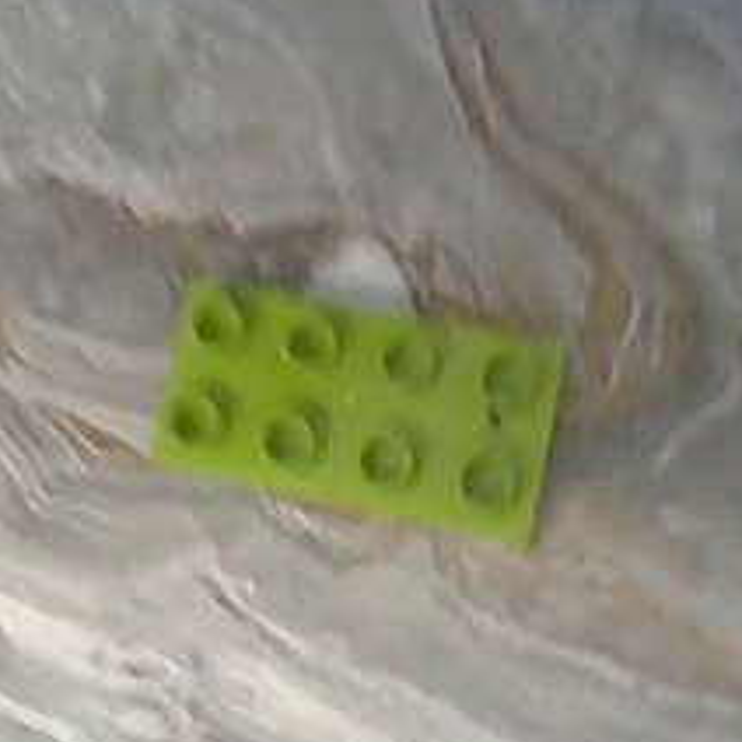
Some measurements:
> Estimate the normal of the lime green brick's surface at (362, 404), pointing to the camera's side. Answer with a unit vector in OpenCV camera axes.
[-0.22, -0.15, -0.97]
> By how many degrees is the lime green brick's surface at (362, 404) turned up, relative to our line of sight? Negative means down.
7
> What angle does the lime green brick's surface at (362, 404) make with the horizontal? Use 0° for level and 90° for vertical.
1°
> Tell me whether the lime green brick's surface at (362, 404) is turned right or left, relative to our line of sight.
left
